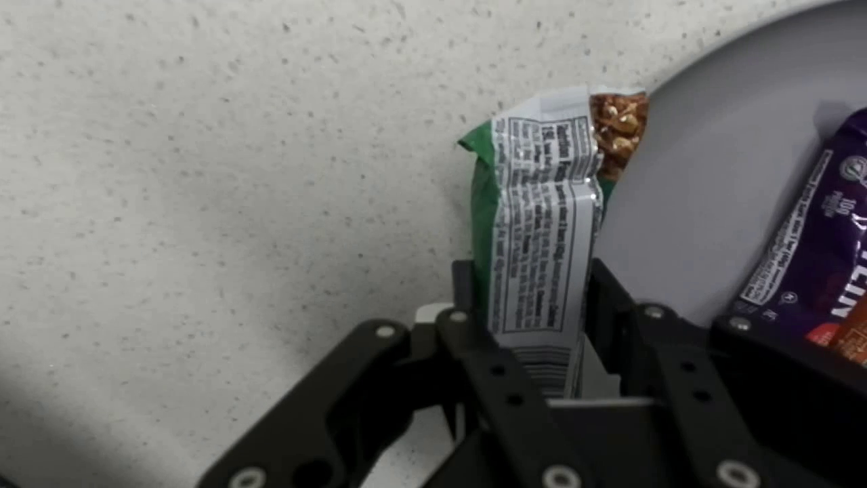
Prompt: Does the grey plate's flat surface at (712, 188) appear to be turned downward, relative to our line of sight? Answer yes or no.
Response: Yes

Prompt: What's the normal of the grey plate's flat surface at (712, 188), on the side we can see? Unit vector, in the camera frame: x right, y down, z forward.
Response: (0.04, 0.41, -0.91)

